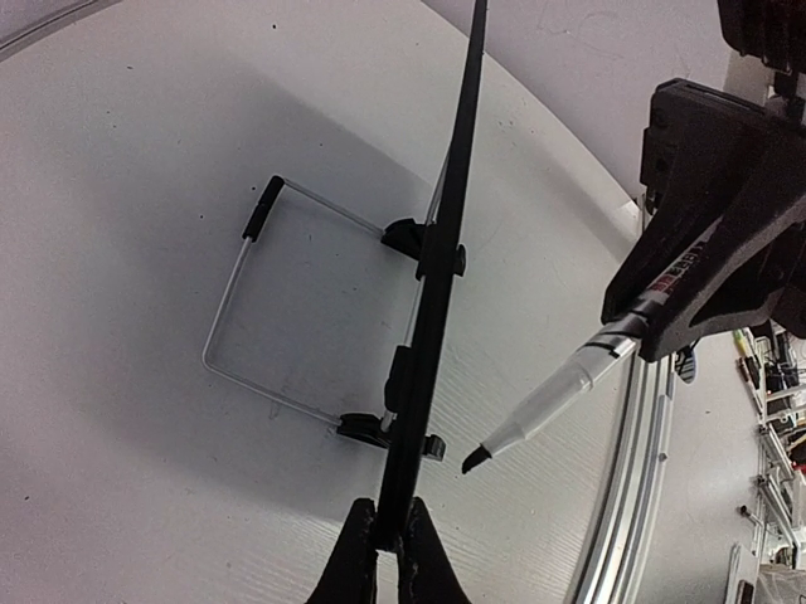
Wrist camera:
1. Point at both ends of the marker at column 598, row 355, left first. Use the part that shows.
column 463, row 473 and column 719, row 221
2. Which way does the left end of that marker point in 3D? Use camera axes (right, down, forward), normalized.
[-0.79, 0.60, -0.12]
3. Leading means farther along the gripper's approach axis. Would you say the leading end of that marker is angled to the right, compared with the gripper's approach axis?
yes
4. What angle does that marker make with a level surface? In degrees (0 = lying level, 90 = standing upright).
30°
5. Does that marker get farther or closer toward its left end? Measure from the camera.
closer
